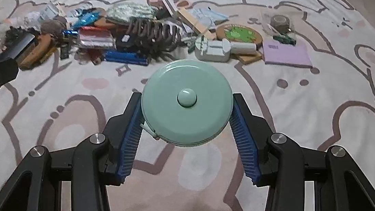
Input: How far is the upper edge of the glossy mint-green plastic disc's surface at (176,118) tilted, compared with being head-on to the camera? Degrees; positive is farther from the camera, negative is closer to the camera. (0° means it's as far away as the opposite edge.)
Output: 16
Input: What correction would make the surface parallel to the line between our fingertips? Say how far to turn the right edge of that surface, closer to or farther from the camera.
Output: turn it farther from the camera by 1 degree
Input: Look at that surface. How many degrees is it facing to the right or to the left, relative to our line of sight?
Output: left by 3 degrees
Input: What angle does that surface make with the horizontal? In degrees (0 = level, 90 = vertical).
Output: 19 degrees
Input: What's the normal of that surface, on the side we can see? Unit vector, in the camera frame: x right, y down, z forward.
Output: x=-0.01, y=-0.33, z=-0.94
